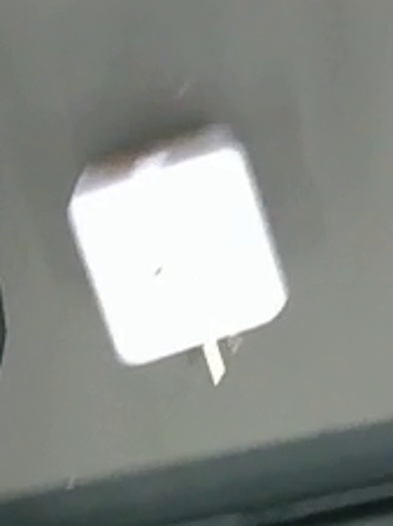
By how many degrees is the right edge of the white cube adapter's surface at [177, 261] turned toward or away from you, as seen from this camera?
away by 3 deg
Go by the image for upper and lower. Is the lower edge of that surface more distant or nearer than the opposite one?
more distant
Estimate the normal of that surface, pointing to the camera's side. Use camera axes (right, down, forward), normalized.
[0.08, 0.29, -0.95]
